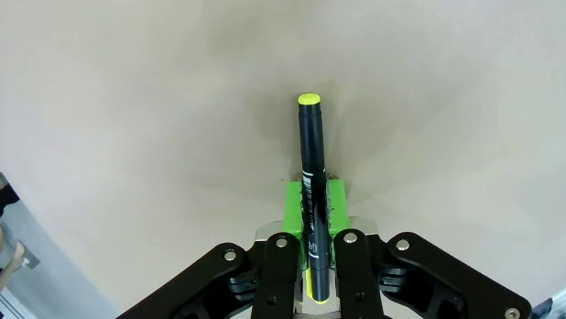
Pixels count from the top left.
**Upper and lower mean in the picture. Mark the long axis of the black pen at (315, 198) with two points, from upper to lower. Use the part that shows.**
(307, 93) and (321, 302)

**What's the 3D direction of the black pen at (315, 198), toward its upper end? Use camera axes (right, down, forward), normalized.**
(-0.08, -0.98, -0.21)

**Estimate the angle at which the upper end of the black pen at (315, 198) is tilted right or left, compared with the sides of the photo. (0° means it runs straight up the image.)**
left by 4 degrees

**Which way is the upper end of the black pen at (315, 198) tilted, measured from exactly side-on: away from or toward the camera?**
toward

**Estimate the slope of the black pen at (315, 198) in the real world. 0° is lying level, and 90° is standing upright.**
17 degrees

